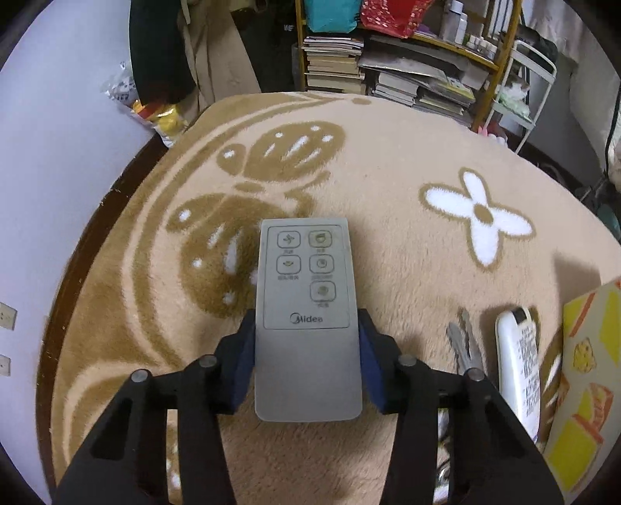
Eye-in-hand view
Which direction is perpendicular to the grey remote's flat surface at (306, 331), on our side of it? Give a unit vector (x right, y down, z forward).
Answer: x=-0.03, y=-0.42, z=-0.91
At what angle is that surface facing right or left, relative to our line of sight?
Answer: 2 deg left
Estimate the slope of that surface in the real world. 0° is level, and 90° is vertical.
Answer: 5 deg
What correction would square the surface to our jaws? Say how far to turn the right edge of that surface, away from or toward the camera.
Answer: turn it 3 deg away from the camera
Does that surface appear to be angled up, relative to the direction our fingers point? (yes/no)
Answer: yes
